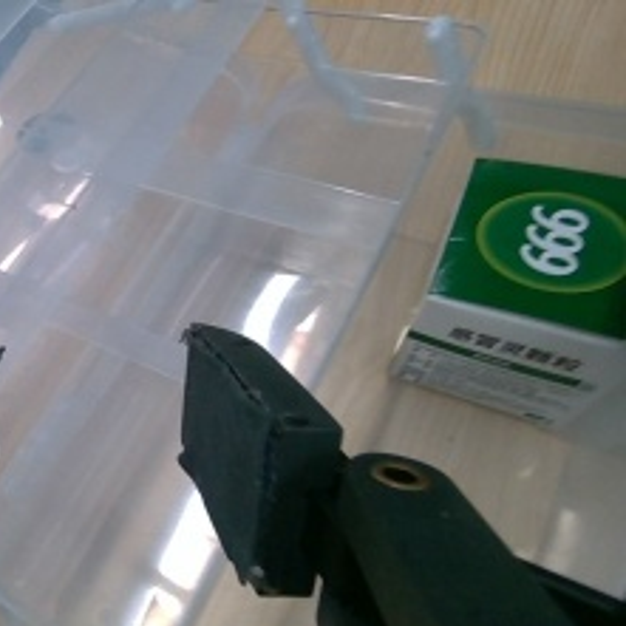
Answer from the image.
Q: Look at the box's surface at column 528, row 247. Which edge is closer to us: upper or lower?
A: lower
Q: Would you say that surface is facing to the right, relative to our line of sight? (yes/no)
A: yes
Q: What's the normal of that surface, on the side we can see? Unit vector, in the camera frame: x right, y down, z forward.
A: (0.10, -0.55, -0.83)
